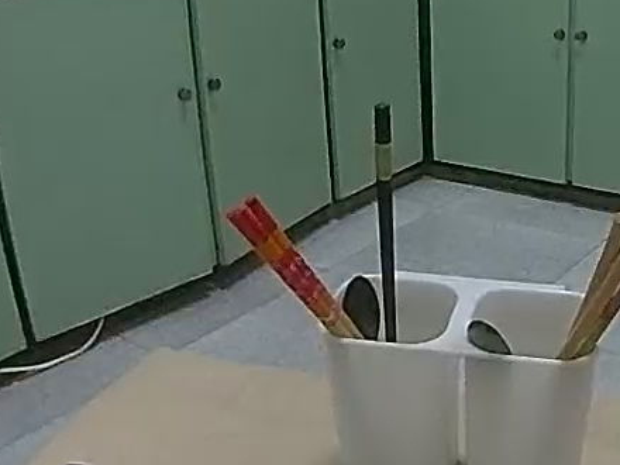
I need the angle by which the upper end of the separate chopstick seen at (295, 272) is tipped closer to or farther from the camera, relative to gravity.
Closer by 18°.
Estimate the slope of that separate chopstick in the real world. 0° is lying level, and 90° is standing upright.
58°.
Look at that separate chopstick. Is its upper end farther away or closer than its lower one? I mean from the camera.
Closer.
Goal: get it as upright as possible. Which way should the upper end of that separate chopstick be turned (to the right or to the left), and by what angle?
Turn it right by 28°.
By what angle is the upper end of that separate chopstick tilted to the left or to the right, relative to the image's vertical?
Left by 39°.
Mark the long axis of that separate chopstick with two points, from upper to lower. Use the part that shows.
(238, 201) and (353, 342)
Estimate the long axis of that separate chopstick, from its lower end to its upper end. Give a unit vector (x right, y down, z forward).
(-0.50, -0.65, -0.57)
